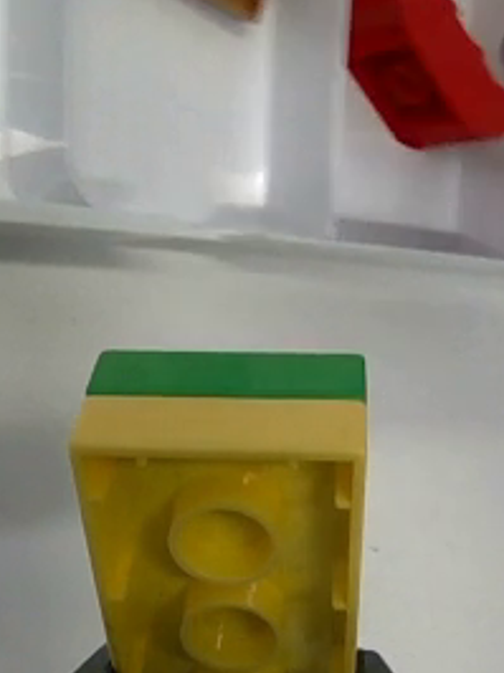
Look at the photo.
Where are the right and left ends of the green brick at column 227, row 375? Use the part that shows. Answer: column 366, row 377 and column 87, row 373
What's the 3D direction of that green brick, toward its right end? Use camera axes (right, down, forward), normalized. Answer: [1.00, 0.01, -0.05]
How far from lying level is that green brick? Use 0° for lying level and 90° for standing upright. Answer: 37°
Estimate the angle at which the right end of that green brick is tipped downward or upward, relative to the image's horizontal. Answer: 1° downward
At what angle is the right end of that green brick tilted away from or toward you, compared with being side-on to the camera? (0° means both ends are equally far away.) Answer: 4° toward me
